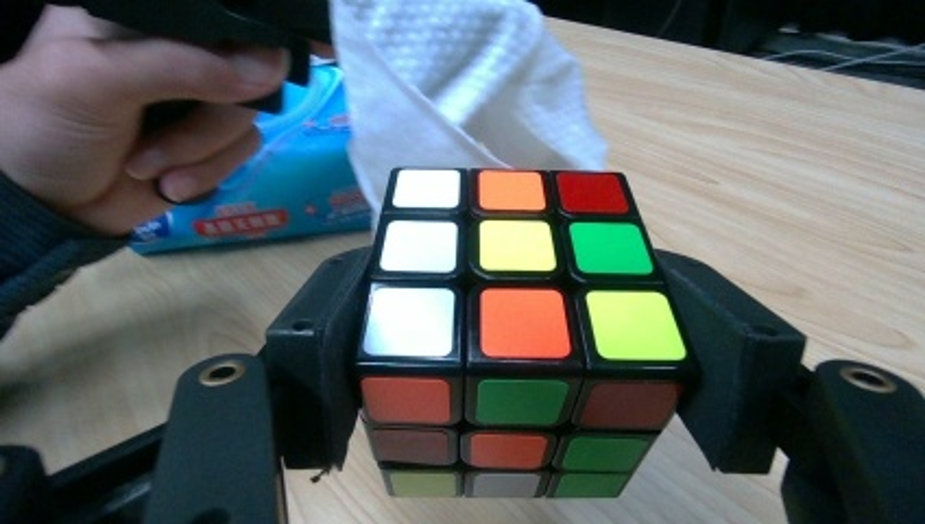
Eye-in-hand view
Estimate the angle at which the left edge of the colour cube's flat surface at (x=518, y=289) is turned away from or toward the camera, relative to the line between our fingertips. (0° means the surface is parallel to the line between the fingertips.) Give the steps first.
Normal (right, down, forward): [0.02, -0.67, -0.75]
Line between the fingertips: [1.00, 0.01, 0.01]
Result: Toward by 1°

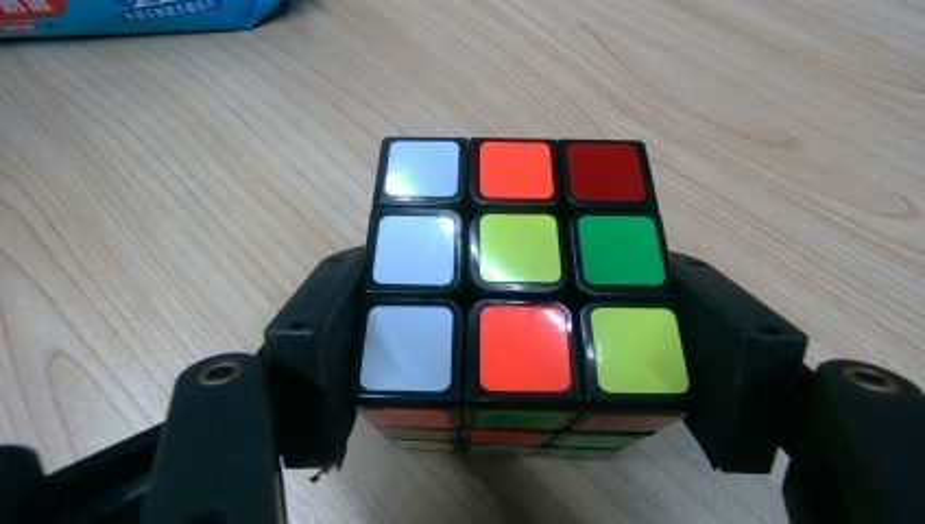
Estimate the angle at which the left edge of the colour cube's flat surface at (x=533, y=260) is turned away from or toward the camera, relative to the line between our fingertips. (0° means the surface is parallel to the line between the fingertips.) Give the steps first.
Normal (right, down, forward): [0.00, -0.46, -0.89]
Line between the fingertips: [1.00, 0.01, 0.01]
Result: Away by 1°

